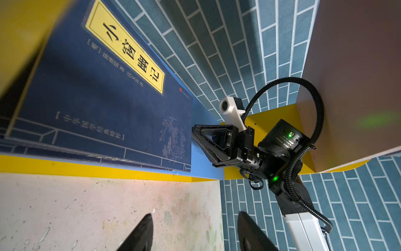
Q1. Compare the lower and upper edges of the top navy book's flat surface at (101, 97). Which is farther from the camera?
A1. the upper edge

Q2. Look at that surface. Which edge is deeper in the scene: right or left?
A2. the right edge

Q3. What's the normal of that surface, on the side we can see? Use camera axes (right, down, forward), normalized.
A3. x=0.89, y=-0.17, z=-0.43

